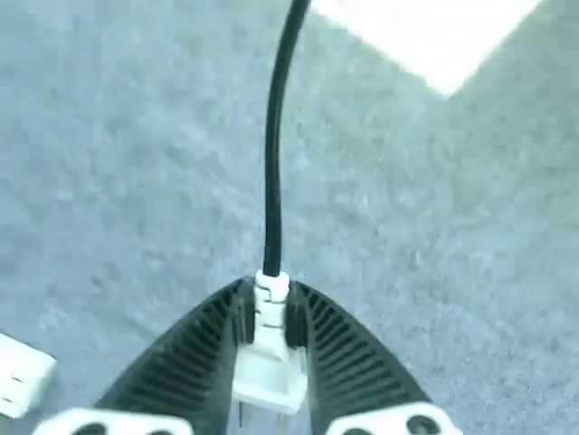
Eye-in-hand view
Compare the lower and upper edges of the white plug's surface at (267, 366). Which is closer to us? upper
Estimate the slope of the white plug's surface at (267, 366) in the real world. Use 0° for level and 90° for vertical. 8°
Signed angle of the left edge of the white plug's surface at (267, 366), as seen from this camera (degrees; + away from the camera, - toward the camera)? 6
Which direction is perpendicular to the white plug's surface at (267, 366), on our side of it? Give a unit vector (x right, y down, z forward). (-0.05, 0.14, -0.99)
